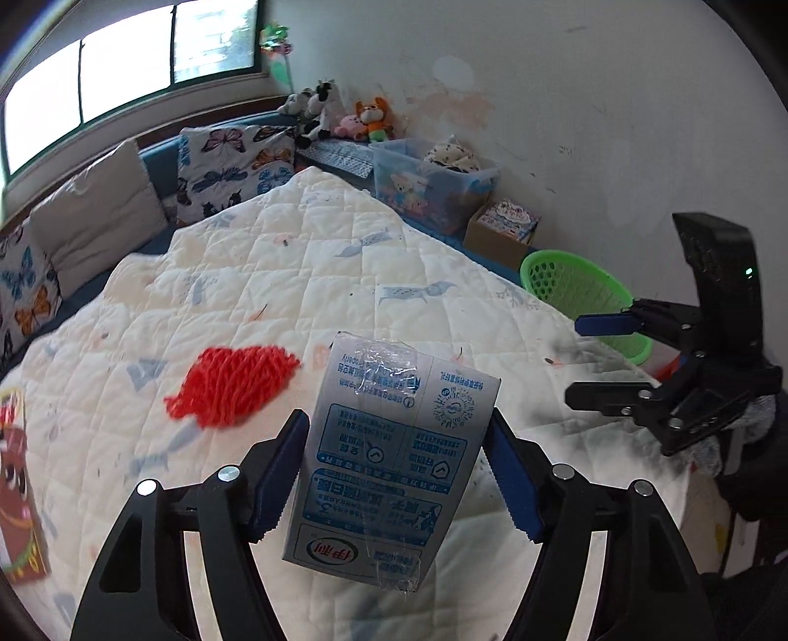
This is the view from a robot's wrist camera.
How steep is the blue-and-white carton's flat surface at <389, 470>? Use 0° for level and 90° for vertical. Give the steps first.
Normal (right, down, forward): [0.03, -0.08, -1.00]
Up: [0.10, -0.69, -0.72]
Result: 40 degrees

